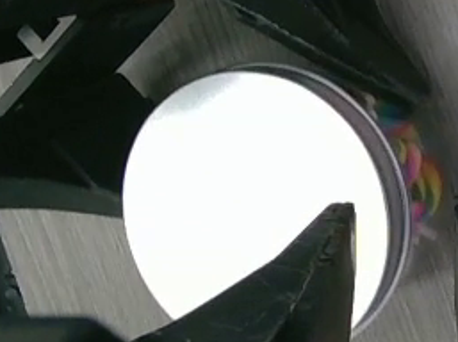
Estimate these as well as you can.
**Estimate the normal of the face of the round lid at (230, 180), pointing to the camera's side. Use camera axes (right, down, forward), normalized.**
[-0.53, 0.16, -0.84]

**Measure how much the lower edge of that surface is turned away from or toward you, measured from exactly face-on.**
Away by 12 deg

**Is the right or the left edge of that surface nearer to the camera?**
Right

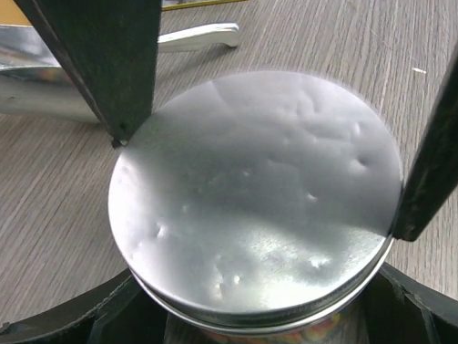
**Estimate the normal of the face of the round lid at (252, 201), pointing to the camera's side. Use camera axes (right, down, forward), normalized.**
[-0.18, -0.59, -0.78]

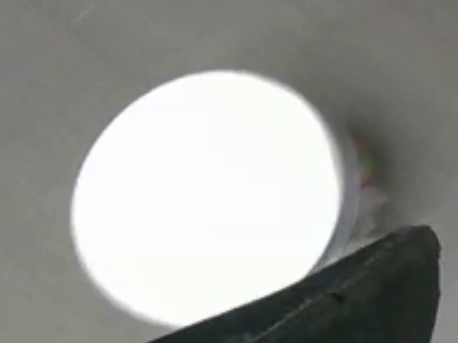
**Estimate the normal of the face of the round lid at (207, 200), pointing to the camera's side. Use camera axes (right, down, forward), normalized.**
[-0.40, -0.13, -0.91]

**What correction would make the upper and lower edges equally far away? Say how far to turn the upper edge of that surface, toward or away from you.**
Turn it toward me by 7 deg

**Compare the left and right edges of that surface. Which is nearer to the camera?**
Right

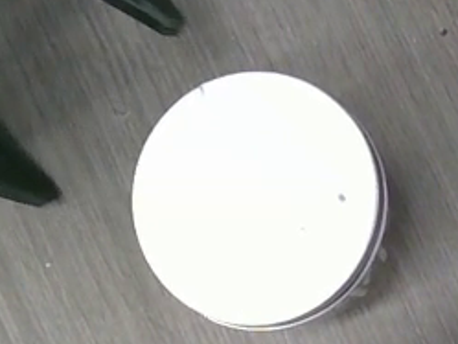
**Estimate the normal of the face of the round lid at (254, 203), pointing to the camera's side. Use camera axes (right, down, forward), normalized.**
[-0.31, -0.20, -0.93]

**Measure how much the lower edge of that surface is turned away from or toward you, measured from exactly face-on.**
Toward by 10 deg

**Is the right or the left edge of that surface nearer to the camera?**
Right

